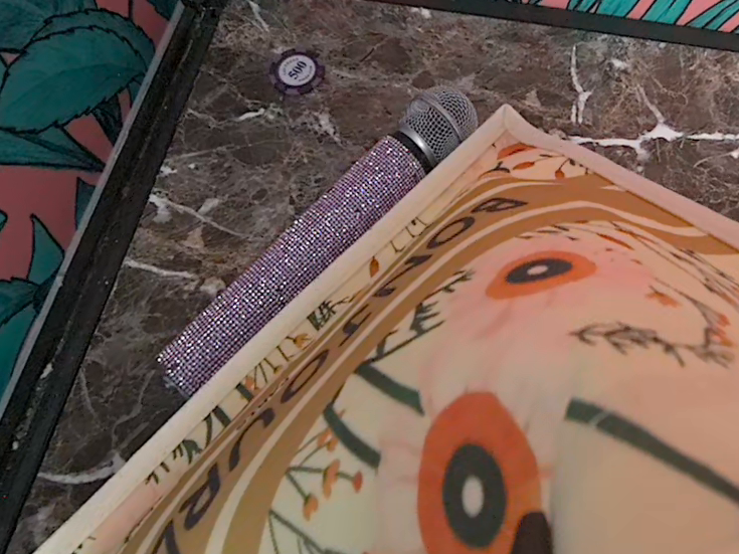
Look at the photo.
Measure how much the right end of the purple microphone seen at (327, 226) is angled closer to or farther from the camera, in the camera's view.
Farther from the camera by 8 degrees
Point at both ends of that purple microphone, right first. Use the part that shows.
(465, 95) and (164, 380)
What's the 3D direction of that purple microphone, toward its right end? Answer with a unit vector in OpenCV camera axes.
(0.71, -0.69, 0.12)
